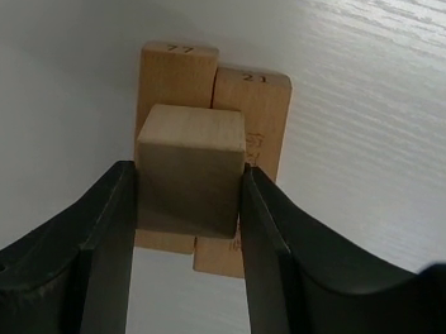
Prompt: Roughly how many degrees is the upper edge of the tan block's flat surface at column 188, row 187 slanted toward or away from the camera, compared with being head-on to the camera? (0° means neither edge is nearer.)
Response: 29 degrees toward

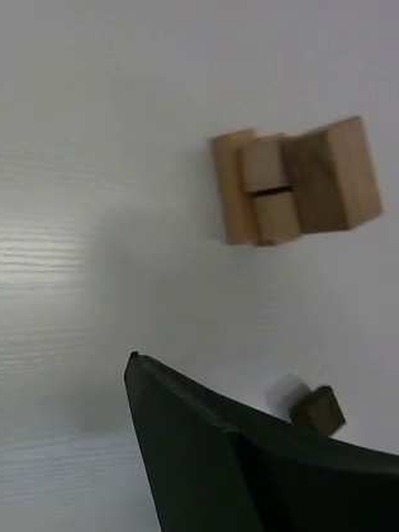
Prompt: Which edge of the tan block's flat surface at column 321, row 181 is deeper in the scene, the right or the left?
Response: left

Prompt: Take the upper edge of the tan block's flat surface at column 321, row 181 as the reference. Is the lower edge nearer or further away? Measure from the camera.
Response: further away

